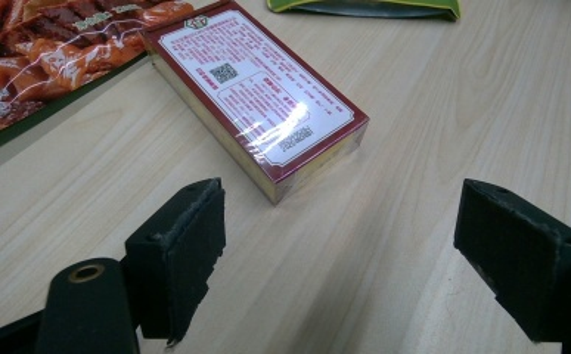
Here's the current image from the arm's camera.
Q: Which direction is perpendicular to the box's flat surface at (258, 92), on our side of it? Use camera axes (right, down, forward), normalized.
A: [0.02, -0.50, -0.87]
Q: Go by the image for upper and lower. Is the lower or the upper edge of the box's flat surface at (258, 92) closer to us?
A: The lower edge.
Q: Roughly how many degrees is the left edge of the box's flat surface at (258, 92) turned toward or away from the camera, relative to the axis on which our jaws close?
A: Toward the camera by 5°.
